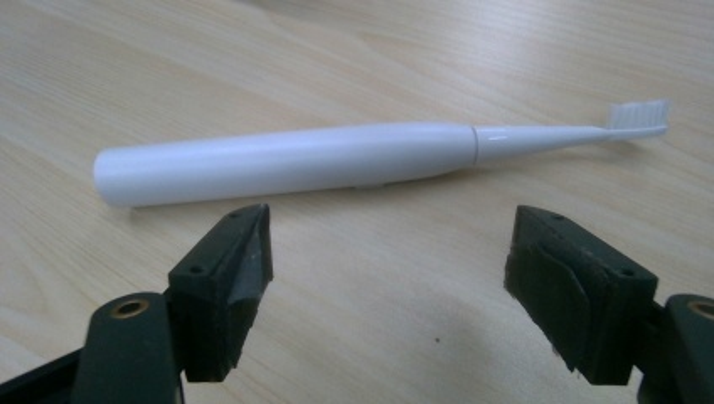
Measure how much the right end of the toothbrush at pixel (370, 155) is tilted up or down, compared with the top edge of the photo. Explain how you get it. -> Ends: right (667, 127); left (94, 183)
Result: up by 6 deg
